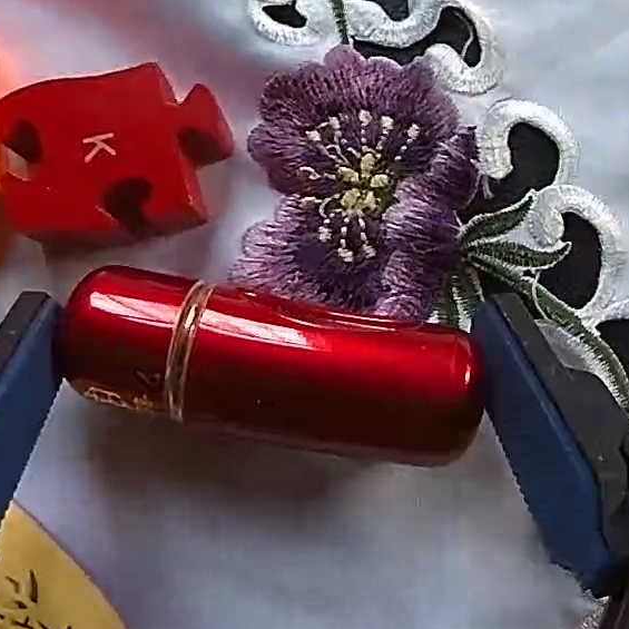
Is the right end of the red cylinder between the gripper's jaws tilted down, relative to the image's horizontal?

yes

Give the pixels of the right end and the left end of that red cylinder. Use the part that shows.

482,409 and 62,315

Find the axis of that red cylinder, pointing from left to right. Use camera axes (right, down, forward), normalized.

(0.98, 0.21, 0.02)

